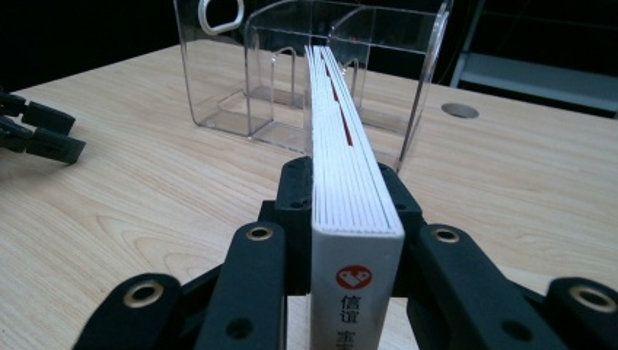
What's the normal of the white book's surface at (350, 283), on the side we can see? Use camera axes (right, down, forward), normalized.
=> x=-0.01, y=0.50, z=-0.87
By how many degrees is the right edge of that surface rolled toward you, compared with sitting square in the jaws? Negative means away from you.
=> 1
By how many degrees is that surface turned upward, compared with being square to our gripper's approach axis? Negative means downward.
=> -13
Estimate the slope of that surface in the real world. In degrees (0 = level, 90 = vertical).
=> 83°
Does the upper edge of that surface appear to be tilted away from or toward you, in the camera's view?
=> Toward me
